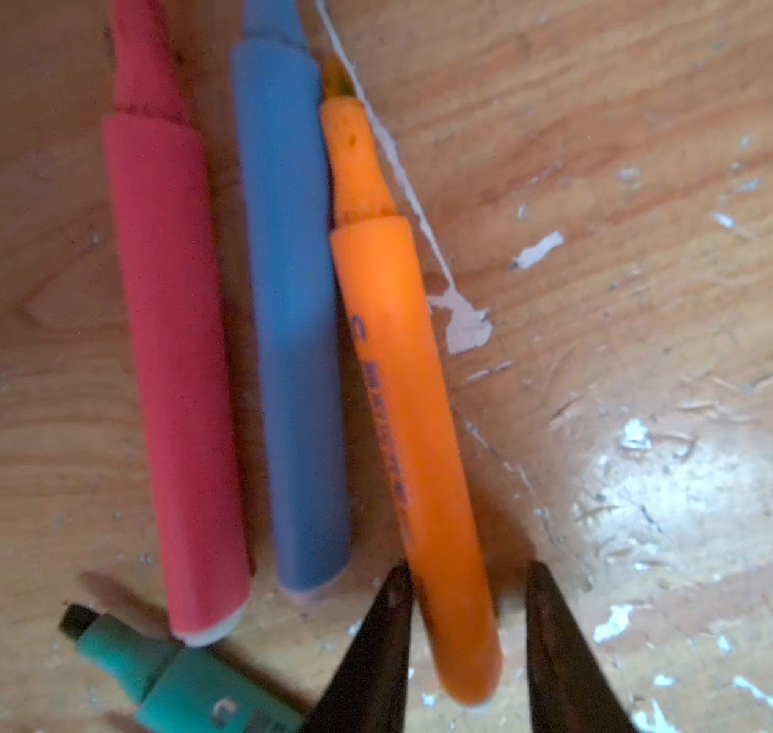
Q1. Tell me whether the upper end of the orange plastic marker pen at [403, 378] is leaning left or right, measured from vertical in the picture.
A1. Left

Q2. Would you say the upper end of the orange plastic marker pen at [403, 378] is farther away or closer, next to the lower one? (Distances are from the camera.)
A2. Closer

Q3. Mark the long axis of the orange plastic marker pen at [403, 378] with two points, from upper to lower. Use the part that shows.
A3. [330, 62] and [480, 703]

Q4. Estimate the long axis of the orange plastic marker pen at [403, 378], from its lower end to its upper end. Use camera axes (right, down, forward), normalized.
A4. (-0.24, -0.96, -0.11)

